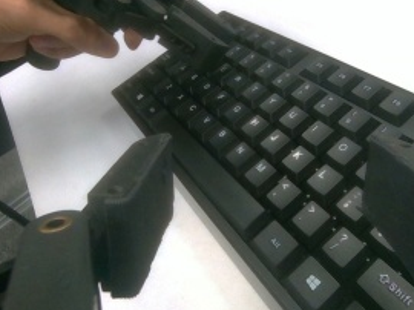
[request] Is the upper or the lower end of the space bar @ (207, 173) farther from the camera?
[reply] the upper end
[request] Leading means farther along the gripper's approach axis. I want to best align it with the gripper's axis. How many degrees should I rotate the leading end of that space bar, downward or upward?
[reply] turn it downward by 18 degrees
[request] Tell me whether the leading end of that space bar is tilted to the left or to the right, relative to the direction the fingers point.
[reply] to the left
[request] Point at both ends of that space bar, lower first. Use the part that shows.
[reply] (256, 231) and (158, 115)
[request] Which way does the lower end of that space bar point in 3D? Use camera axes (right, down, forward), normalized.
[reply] [0.48, 0.54, -0.69]
